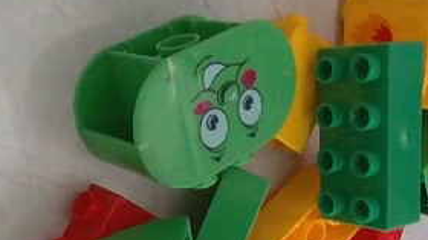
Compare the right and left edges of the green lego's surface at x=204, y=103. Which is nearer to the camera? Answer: The left edge.
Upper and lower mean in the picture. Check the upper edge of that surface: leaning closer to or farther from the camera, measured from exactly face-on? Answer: Closer to the camera.
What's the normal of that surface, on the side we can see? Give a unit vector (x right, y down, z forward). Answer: (0.67, 0.15, -0.73)
